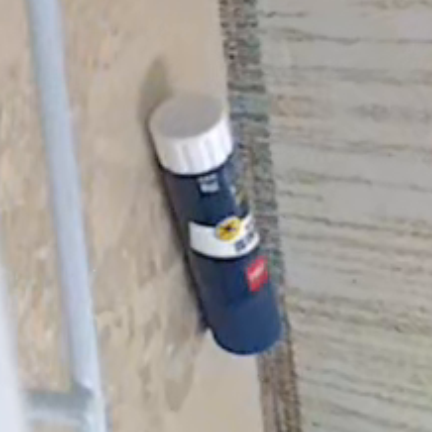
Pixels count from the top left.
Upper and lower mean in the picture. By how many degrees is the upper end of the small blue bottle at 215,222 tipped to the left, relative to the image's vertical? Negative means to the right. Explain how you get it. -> Ends: upper 182,94; lower 251,355
Result: 15
